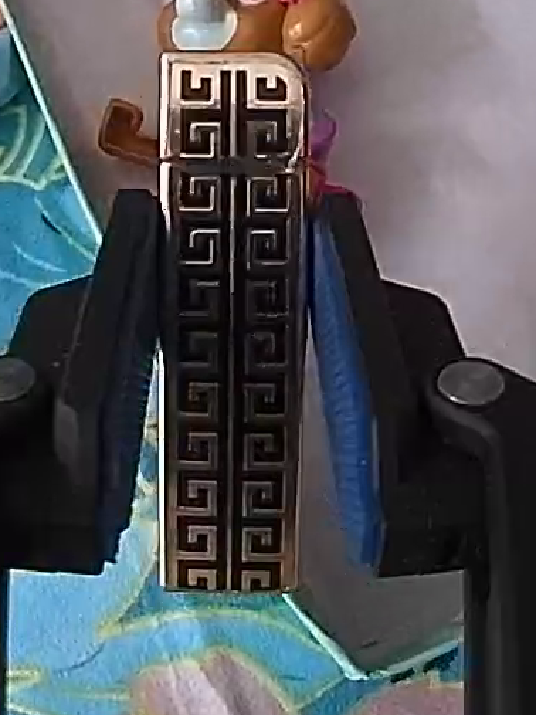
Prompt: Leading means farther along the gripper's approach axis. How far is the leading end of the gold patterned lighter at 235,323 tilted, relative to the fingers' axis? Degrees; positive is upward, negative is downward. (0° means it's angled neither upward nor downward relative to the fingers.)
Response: 54

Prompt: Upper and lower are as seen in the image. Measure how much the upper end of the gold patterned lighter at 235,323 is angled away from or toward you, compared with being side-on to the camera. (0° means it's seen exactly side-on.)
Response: 2° toward

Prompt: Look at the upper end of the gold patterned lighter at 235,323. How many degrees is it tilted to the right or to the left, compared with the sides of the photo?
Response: 1° right

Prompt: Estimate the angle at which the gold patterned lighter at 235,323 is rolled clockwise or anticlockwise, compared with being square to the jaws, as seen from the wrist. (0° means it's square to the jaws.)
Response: 1° clockwise

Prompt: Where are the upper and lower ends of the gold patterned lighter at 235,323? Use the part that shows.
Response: 239,50 and 230,593

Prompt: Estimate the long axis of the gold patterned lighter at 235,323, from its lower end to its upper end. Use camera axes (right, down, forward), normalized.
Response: (0.01, -1.00, -0.06)

